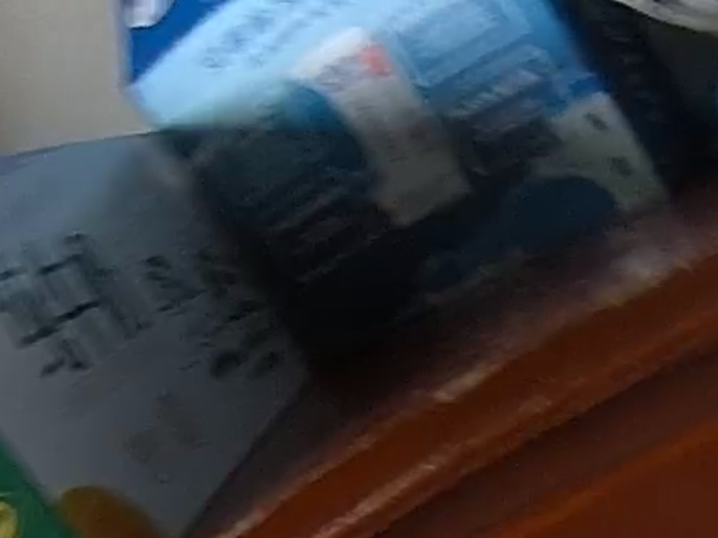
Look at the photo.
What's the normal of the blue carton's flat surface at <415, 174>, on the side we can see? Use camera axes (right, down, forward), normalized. x=-0.44, y=0.31, z=-0.84
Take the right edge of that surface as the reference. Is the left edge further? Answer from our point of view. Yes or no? Yes.
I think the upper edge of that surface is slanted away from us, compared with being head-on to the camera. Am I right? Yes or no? No.
